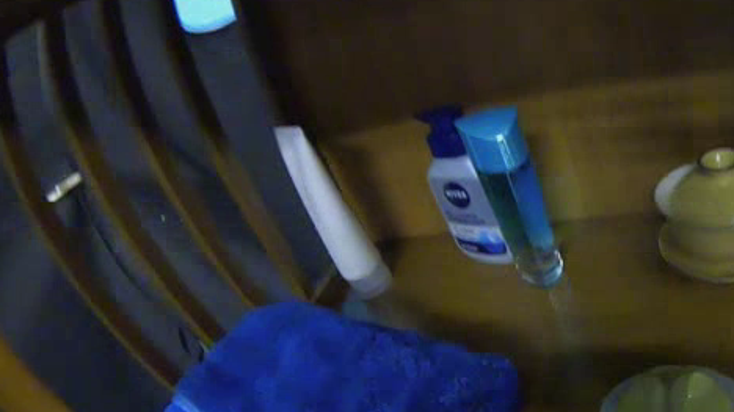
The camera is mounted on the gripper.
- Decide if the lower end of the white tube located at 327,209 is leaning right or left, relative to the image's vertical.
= Right
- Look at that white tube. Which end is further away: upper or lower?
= The lower end
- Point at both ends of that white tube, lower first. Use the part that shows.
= 380,293 and 282,124
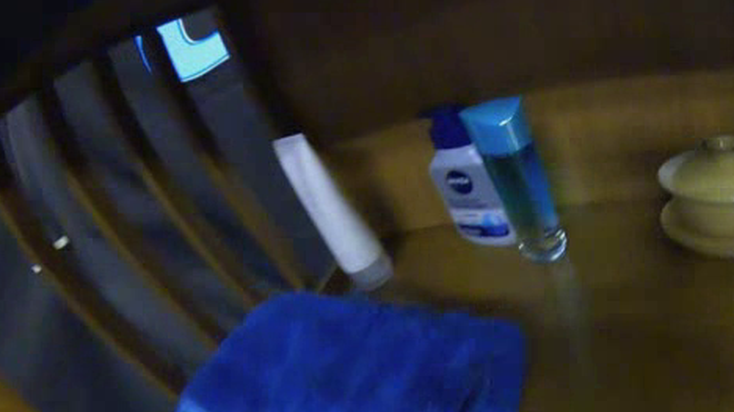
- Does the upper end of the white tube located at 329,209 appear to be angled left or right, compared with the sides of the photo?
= Left
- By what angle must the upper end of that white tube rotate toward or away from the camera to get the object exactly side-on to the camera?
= Turn it 21 degrees away from the camera
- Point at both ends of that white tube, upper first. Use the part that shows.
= 283,135 and 381,284
